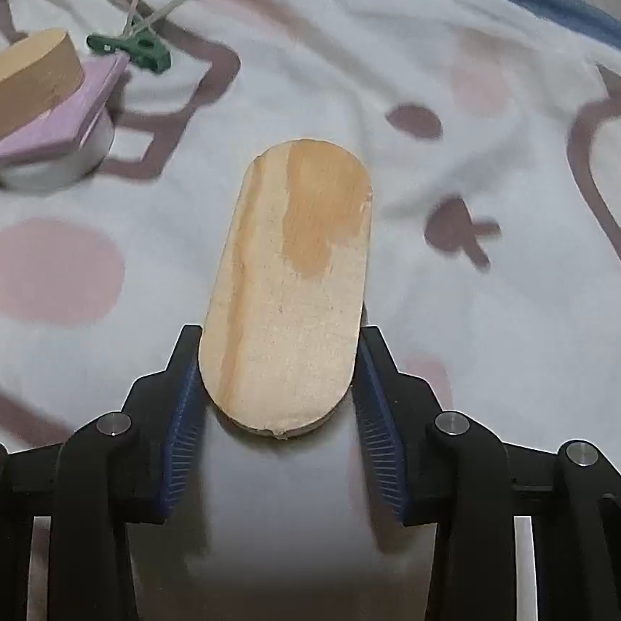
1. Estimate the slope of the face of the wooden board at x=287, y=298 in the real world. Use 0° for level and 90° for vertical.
6°.
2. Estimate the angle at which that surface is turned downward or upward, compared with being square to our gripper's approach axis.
Up by 44°.
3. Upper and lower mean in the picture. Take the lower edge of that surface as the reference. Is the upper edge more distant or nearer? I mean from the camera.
More distant.
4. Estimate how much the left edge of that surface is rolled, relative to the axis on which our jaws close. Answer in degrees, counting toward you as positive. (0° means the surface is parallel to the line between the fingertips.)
-2
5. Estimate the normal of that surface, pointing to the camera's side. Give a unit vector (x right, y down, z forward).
(0.03, -0.32, -0.95)
